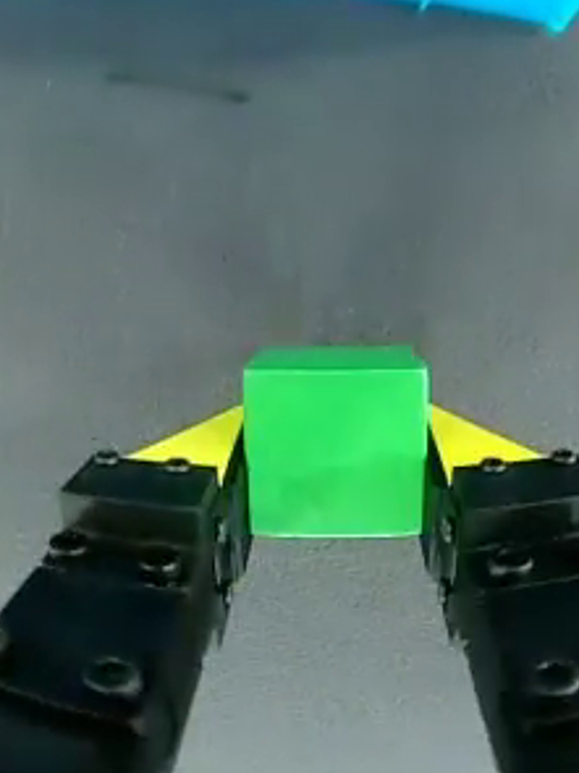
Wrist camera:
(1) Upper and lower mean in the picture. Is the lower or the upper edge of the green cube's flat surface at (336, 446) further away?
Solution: Lower
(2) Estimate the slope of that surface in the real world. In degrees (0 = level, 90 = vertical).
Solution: 5°
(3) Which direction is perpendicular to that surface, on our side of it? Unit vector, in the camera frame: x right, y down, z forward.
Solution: [-0.11, 0.26, -0.96]
